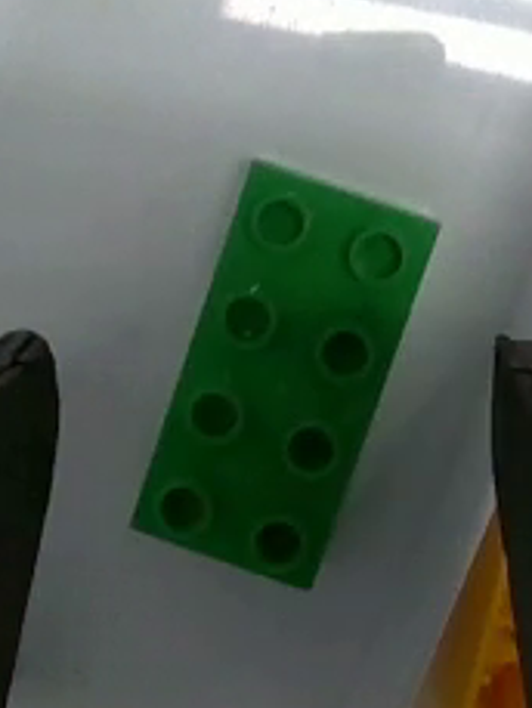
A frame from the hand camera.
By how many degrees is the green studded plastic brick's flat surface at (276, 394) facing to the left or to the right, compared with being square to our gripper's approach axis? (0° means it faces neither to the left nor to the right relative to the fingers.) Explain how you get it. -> Normal (right, down, forward): (-0.09, 0.20, -0.98)
Fingers: (0.03, -0.83, 0.55)
Result: 3° to the left
